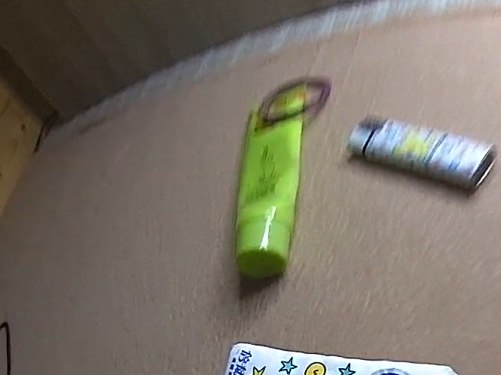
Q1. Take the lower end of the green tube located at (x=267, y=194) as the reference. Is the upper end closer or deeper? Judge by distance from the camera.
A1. Deeper.

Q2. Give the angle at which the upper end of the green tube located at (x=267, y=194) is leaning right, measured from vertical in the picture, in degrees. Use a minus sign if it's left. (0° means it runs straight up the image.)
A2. 4

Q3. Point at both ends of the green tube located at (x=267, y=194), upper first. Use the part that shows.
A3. (x=273, y=111) and (x=263, y=278)

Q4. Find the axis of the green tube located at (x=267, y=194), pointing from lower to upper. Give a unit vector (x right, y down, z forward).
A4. x=0.06, y=-0.66, z=0.75

